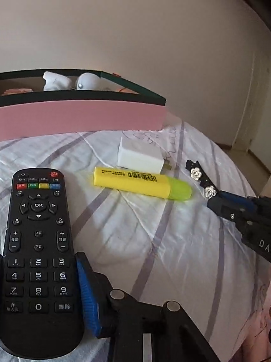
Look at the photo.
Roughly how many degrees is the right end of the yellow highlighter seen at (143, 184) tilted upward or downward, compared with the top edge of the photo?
downward by 11°
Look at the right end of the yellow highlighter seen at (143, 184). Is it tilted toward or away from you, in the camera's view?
away from me
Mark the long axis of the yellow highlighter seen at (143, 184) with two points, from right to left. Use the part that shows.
(192, 194) and (93, 175)
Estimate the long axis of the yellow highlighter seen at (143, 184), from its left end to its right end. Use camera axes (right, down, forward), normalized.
x=0.96, y=0.16, z=0.25
